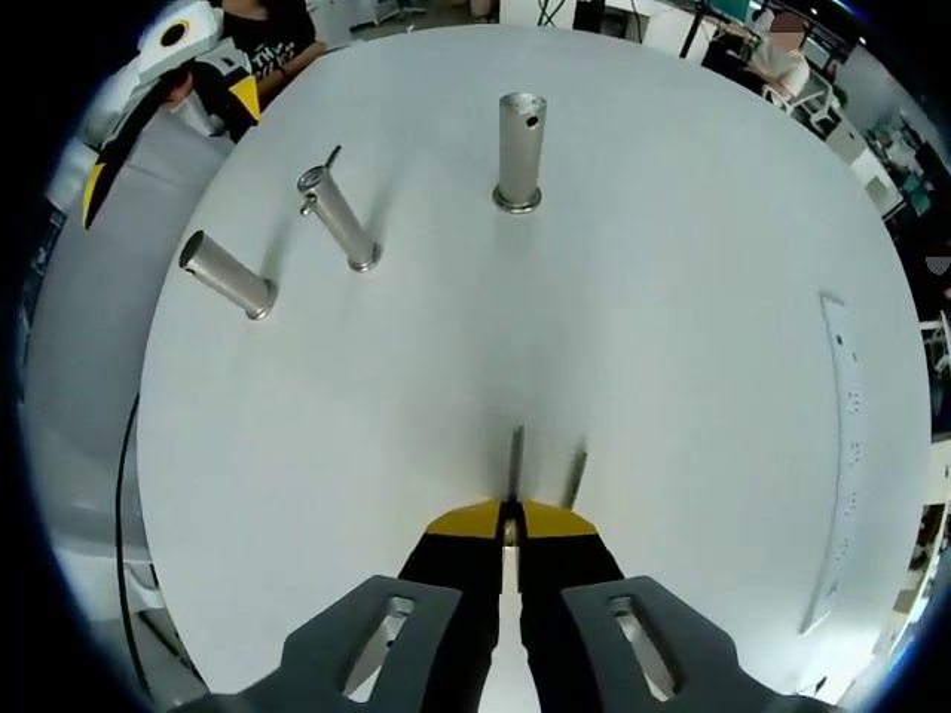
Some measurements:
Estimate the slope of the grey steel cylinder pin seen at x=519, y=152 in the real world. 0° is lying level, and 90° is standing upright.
89 degrees
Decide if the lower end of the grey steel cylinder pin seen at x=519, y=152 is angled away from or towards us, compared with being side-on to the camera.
away
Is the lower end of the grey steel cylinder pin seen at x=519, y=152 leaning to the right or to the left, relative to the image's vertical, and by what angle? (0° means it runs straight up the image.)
left by 2 degrees
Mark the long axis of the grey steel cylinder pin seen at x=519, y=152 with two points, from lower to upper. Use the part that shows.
x=517, y=213 and x=521, y=93
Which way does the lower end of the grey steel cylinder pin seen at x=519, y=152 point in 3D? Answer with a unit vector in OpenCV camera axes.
[0.09, 0.26, 0.96]
